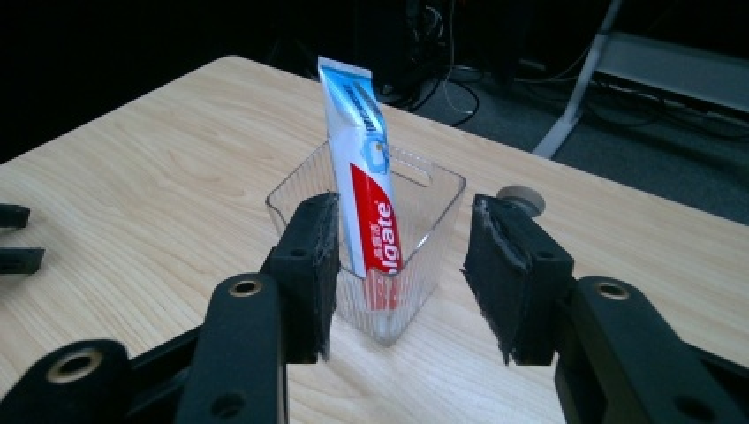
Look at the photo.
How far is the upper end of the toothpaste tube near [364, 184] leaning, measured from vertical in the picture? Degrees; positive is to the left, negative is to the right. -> 9
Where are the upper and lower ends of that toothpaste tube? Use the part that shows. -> [344, 53] and [384, 310]
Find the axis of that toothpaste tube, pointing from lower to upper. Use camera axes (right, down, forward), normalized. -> (-0.15, -0.99, 0.01)
